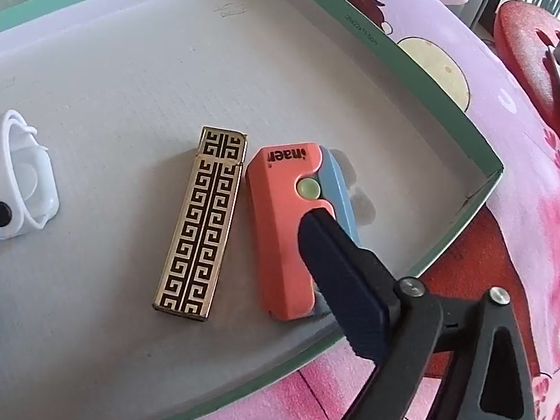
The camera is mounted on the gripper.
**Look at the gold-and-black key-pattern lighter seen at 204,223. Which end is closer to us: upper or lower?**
The lower end

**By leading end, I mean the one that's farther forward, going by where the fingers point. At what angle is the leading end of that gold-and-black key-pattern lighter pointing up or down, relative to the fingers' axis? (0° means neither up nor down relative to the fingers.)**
40 degrees up

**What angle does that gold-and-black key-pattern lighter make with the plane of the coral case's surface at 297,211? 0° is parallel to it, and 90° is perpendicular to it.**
1 degree

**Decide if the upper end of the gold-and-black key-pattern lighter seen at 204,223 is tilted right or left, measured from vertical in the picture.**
Right

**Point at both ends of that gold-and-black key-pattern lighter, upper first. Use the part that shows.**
226,129 and 178,316

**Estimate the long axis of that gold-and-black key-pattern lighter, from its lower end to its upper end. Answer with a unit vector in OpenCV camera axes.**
(0.12, -0.92, 0.38)

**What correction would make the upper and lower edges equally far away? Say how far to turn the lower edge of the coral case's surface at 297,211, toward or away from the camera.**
Turn it 21 degrees away from the camera

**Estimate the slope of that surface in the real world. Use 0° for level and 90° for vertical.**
5 degrees

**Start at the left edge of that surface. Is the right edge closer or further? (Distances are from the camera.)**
Further

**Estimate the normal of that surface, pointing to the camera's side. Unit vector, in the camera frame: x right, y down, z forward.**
(0.28, -0.35, -0.89)

